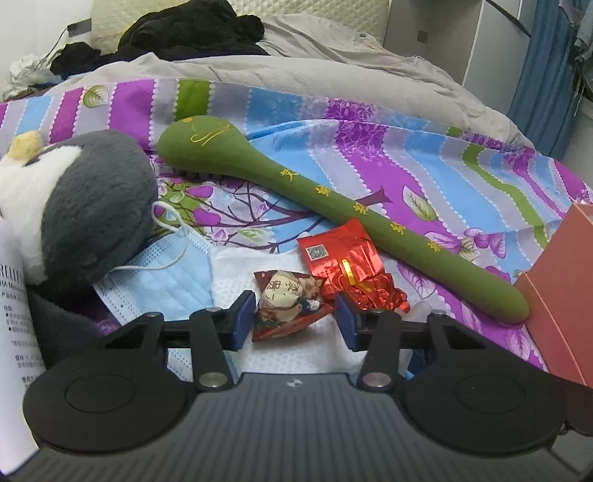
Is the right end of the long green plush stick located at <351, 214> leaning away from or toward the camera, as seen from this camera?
Toward the camera.

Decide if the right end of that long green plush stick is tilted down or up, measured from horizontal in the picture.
Down.

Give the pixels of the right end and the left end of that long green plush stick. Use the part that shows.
<526, 317> and <165, 125>

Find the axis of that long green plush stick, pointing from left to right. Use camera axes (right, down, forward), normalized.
[0.83, 0.48, -0.28]

